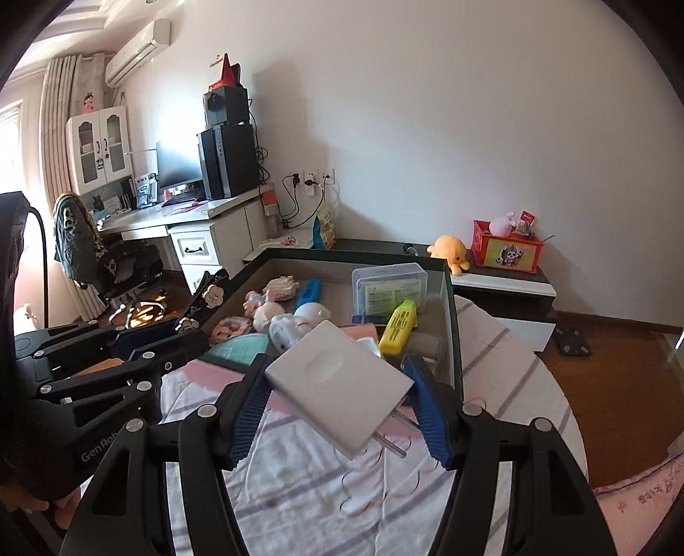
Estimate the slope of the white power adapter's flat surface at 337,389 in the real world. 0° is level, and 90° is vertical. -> 14°.
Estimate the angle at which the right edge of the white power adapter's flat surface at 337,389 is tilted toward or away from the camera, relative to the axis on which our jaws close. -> Toward the camera by 1°.
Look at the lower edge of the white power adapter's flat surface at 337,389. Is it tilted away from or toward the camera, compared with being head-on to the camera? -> Toward the camera.
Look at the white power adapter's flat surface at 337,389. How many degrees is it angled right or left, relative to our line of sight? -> Left by 1°.
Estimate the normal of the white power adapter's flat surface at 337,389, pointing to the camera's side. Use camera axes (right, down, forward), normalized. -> x=0.00, y=-0.72, z=-0.69
